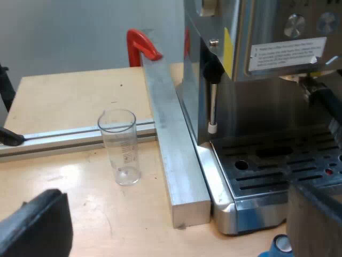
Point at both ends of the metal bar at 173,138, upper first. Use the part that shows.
151,52 and 195,225
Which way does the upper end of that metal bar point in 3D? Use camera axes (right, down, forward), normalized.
x=-0.16, y=-0.62, z=0.77
